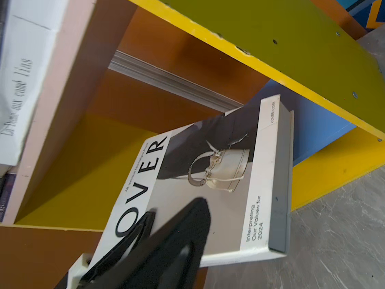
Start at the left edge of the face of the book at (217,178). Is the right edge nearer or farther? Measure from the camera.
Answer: Nearer
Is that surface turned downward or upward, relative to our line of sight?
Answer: Up
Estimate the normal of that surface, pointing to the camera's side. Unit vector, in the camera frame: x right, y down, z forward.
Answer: (-0.73, -0.42, -0.53)
